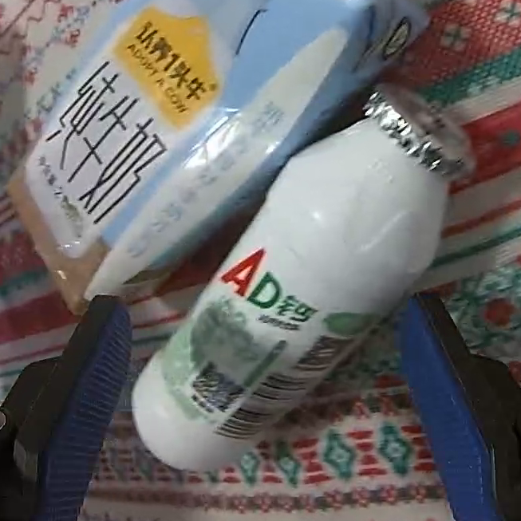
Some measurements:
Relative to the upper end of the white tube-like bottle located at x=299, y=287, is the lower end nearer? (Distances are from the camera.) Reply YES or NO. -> NO
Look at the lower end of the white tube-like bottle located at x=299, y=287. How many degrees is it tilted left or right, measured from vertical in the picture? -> 38° left.
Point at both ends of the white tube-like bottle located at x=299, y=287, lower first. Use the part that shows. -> x=157, y=457 and x=434, y=109
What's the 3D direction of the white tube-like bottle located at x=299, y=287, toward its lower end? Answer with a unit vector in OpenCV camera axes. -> [-0.53, 0.72, 0.45]
